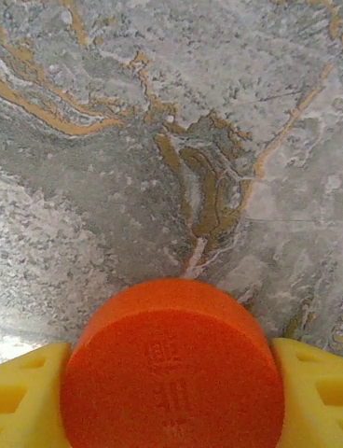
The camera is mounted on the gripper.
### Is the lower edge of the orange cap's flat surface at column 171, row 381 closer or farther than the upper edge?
Farther

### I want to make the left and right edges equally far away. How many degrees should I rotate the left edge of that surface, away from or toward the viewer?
Turn it toward the viewer by 2°

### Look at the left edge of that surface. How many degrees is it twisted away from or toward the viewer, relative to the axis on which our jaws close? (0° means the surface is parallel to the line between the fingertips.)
Away from the viewer by 2°

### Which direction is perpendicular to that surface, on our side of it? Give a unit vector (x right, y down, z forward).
x=-0.02, y=0.15, z=-0.99

